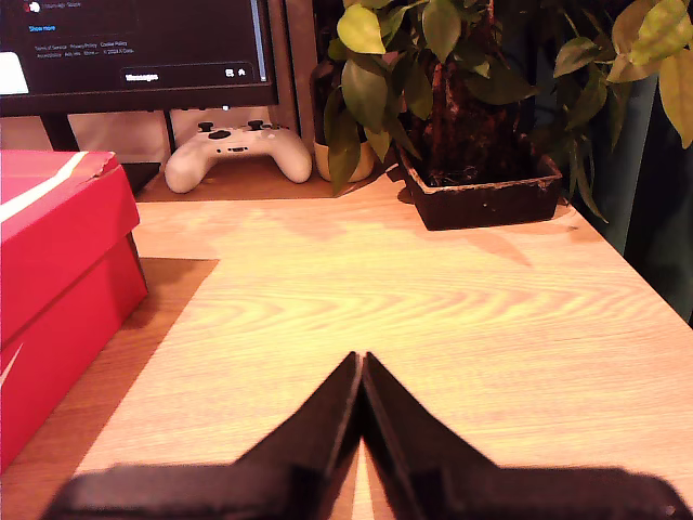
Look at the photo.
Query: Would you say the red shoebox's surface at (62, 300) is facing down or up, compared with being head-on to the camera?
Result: Down
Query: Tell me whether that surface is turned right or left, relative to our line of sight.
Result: Right
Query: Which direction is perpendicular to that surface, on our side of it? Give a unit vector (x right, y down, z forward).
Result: x=0.99, y=0.14, z=-0.10
